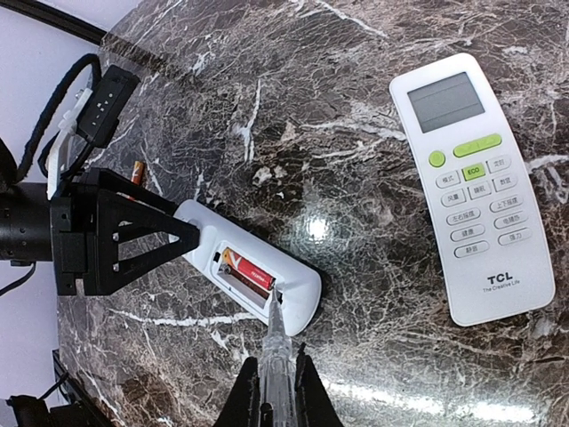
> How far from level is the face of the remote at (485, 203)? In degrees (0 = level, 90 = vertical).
1°
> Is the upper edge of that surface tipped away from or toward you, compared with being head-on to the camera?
Away
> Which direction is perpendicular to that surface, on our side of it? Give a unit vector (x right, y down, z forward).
[-0.54, -0.13, -0.83]
